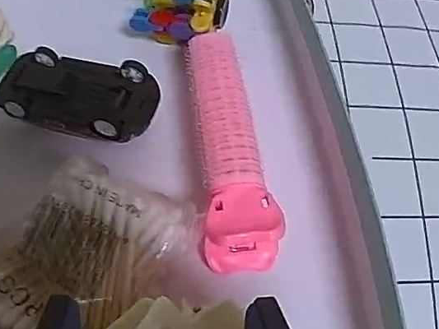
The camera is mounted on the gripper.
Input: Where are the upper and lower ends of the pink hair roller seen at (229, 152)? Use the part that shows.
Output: (208, 32) and (247, 274)
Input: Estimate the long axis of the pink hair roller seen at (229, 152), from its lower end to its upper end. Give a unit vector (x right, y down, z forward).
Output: [-0.12, -0.82, 0.56]
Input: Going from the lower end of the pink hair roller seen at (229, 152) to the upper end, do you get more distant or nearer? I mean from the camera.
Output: more distant
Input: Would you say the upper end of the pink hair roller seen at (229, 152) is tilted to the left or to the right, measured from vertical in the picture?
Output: left
